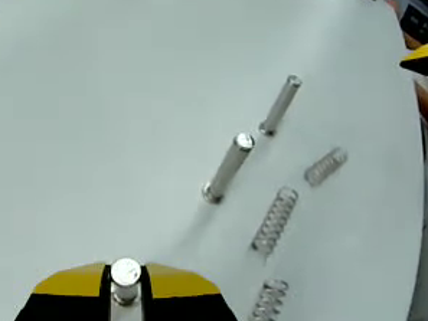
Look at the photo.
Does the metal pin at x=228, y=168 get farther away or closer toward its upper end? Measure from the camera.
closer

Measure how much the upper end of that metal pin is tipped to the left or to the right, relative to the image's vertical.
31 degrees right

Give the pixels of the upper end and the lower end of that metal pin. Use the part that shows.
x=248, y=134 and x=207, y=201

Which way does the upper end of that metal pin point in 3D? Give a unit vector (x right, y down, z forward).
(0.31, -0.58, -0.75)

